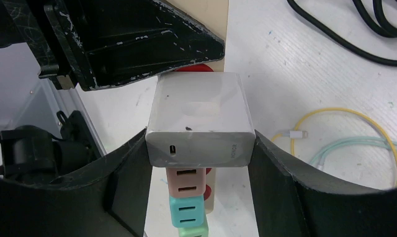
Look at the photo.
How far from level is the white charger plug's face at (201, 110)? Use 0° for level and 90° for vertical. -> 50 degrees
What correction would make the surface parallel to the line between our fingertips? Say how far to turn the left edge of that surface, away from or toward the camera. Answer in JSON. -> {"turn": "away", "degrees": 2}
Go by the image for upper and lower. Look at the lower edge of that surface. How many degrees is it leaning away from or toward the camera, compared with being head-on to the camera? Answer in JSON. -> {"direction": "toward", "degrees": 46}
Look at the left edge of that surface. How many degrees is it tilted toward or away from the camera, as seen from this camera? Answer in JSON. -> {"direction": "toward", "degrees": 2}
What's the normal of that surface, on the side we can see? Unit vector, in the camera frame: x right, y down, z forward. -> (0.01, -0.70, -0.72)
